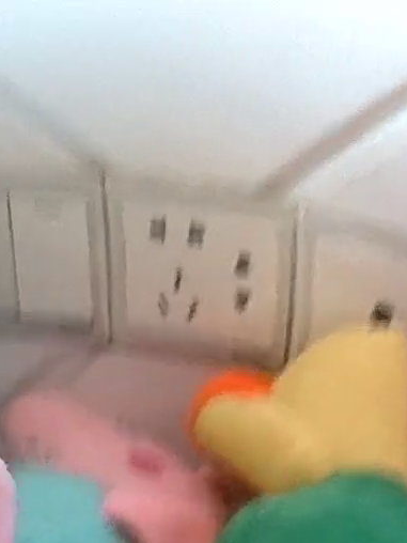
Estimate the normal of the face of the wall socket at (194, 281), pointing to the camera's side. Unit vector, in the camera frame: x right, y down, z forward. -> x=0.02, y=0.10, z=-0.99
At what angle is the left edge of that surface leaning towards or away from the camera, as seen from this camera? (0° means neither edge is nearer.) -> 1° towards the camera
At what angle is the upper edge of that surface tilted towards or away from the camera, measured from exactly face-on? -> 7° towards the camera
